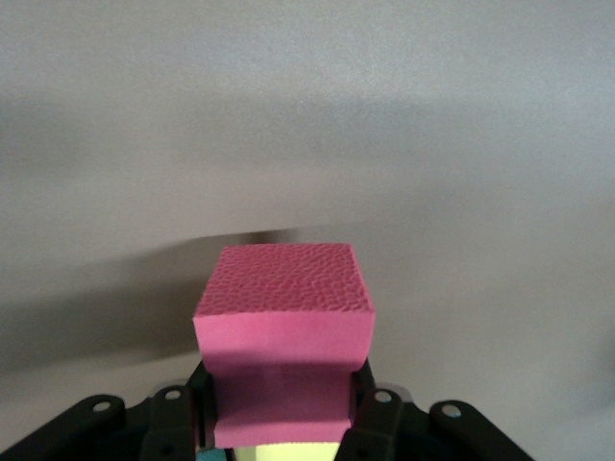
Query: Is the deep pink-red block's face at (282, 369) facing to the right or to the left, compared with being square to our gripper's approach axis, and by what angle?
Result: 3° to the right
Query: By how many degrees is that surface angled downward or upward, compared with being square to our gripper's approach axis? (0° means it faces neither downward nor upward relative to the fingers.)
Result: 17° downward
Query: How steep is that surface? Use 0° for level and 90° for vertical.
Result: 19°
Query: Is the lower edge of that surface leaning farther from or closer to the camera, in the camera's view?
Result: farther from the camera
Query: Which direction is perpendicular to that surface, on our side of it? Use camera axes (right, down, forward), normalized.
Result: [0.04, 0.37, -0.93]
